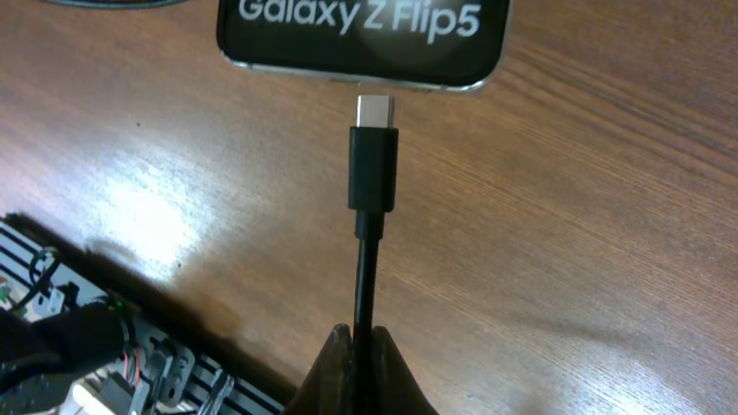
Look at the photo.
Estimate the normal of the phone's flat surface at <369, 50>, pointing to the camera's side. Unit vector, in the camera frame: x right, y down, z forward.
x=-0.21, y=0.16, z=-0.97

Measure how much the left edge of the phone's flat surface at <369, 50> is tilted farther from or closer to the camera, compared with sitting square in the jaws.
12° farther from the camera.

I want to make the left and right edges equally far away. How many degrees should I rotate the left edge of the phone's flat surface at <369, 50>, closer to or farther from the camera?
Turn it 12° closer to the camera.

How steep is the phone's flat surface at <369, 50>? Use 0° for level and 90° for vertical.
6°.

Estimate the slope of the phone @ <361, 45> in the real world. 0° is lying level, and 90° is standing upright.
3°.

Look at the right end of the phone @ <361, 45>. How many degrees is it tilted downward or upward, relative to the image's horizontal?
3° downward.

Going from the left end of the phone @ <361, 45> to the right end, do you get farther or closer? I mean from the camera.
Closer.

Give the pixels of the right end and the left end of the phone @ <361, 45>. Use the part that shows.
<503, 54> and <217, 38>

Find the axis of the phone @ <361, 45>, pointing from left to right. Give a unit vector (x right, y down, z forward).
x=0.97, y=0.14, z=-0.19

